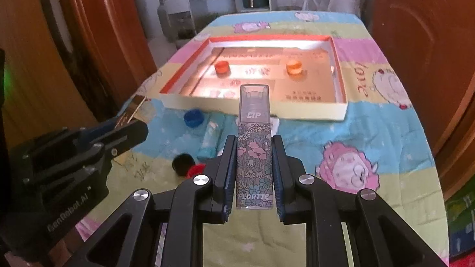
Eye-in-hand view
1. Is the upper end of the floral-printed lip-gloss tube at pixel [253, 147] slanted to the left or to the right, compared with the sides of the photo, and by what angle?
To the left by 1°
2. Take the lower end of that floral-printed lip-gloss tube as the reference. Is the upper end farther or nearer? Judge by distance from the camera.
Farther
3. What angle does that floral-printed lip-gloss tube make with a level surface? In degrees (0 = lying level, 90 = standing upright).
18°
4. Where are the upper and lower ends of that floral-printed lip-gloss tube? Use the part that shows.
[252, 84] and [255, 209]
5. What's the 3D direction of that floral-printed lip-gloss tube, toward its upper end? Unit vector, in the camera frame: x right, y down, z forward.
x=0.02, y=-0.93, z=0.37
